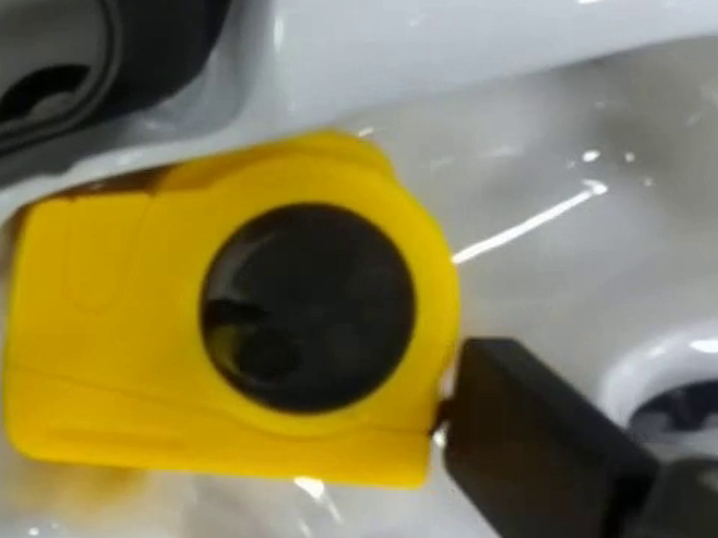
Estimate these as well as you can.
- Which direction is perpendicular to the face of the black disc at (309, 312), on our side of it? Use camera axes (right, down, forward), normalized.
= (0.27, 0.10, -0.96)
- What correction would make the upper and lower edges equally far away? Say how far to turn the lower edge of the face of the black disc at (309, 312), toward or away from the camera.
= Turn it 8 degrees toward the camera.
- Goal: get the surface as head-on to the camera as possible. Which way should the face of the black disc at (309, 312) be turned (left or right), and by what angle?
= Turn it 13 degrees left.
